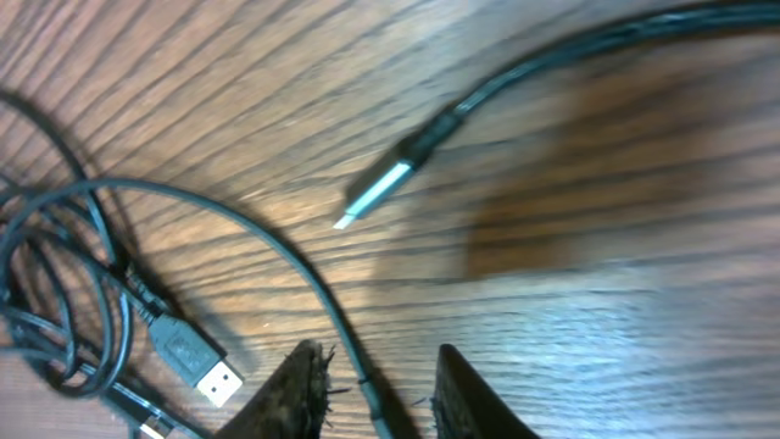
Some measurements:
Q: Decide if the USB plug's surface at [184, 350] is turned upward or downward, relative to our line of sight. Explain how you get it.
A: Normal (right, down, forward): [-0.20, 0.30, -0.93]
Result: Downward.
